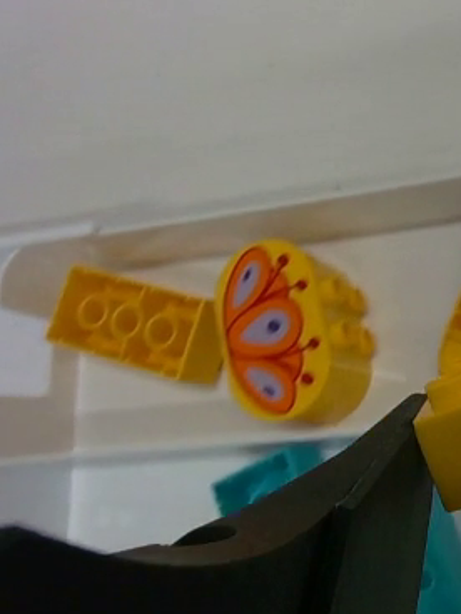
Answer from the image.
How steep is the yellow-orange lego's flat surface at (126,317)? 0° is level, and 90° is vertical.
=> 6 degrees
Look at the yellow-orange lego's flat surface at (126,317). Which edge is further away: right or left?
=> The left edge
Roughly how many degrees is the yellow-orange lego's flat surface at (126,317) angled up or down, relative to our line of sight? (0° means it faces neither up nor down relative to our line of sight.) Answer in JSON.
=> {"direction": "up", "degrees": 9}
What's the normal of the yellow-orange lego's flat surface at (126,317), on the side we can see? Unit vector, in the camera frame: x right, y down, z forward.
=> x=-0.54, y=-0.13, z=-0.83
